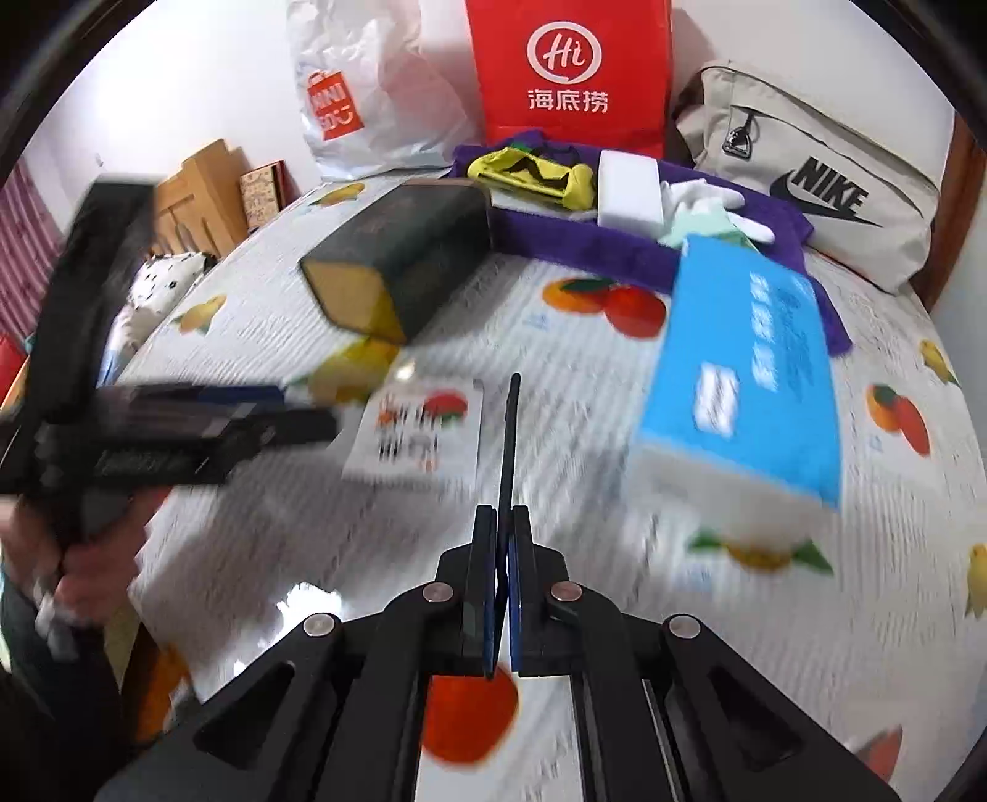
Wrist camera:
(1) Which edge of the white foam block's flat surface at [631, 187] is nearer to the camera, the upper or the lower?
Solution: lower
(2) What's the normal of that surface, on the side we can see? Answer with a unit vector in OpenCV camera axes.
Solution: x=-0.15, y=-0.16, z=-0.97
